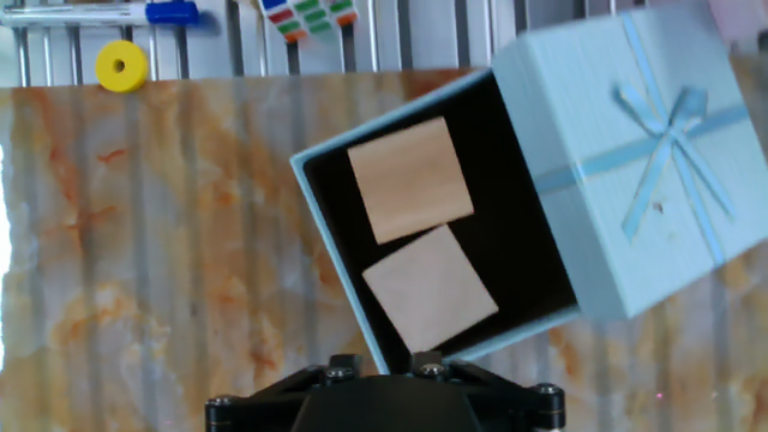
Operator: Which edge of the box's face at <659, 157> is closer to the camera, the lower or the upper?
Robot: Lower
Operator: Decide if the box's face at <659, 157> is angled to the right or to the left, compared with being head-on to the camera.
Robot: Right
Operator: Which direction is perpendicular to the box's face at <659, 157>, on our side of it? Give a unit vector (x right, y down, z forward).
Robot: [0.35, -0.17, -0.92]
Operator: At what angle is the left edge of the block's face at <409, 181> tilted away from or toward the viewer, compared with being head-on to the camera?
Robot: 2 degrees away
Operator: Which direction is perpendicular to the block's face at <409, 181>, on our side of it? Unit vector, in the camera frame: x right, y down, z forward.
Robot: [-0.08, 0.01, -1.00]
